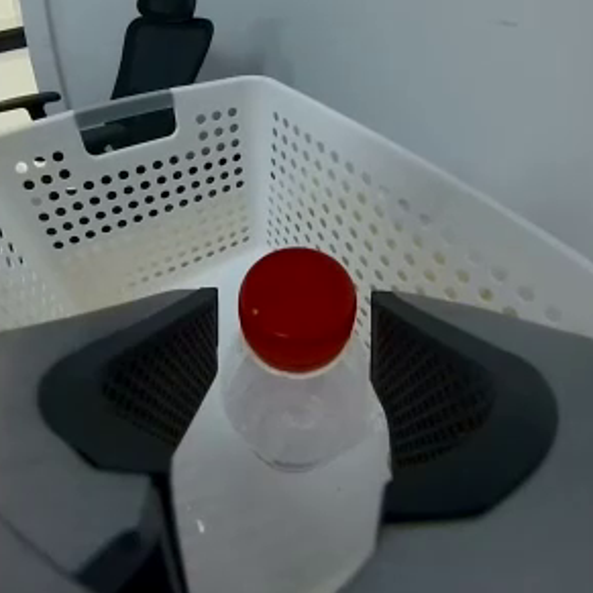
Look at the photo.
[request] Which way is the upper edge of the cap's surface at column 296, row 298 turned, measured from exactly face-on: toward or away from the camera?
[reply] Away from the camera.
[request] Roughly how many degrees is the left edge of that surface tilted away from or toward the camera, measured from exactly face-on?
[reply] 3° toward the camera.
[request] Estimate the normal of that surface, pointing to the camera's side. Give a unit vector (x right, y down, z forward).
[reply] (0.05, -0.40, -0.92)
